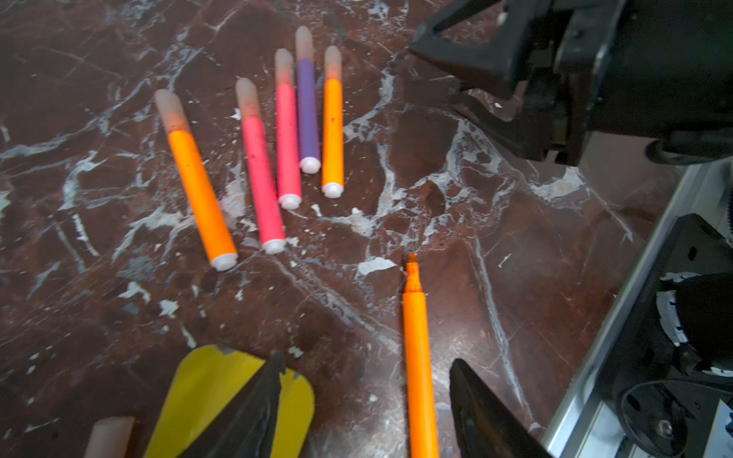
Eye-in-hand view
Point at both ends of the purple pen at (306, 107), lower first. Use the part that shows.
(309, 173) and (303, 26)

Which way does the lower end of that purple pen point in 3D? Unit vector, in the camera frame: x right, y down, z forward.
(0.11, 0.94, -0.33)

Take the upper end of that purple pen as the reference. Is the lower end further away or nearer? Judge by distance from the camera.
nearer

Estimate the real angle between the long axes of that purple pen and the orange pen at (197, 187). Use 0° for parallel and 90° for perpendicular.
22 degrees

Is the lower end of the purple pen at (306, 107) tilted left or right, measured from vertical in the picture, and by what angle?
right by 2 degrees

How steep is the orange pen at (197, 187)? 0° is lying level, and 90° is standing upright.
1 degree

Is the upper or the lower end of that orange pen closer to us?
lower

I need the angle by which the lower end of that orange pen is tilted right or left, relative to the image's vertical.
right by 20 degrees

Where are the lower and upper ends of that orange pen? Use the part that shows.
(227, 269) and (162, 89)

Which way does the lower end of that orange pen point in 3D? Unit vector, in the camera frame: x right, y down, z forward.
(0.46, 0.86, -0.21)

